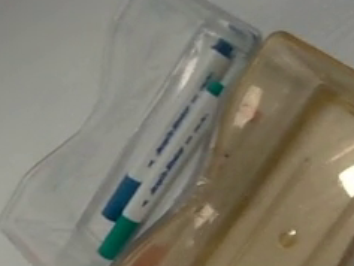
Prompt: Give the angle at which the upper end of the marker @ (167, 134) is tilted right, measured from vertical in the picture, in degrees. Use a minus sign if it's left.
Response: 35

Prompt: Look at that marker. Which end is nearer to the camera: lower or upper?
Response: The upper end

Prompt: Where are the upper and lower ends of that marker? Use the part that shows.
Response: (230, 44) and (107, 220)

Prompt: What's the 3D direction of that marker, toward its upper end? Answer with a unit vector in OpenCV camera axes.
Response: (0.57, -0.81, -0.16)

